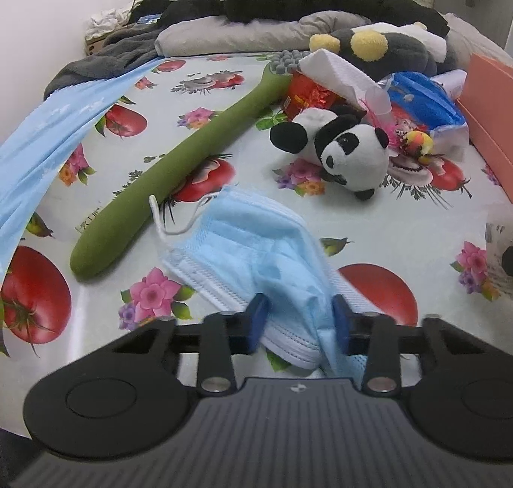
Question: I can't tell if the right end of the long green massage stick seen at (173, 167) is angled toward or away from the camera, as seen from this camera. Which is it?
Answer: away

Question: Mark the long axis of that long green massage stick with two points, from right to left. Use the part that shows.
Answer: (292, 78) and (73, 275)

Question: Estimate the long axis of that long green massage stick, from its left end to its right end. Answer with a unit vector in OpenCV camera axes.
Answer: [0.48, -0.71, 0.51]

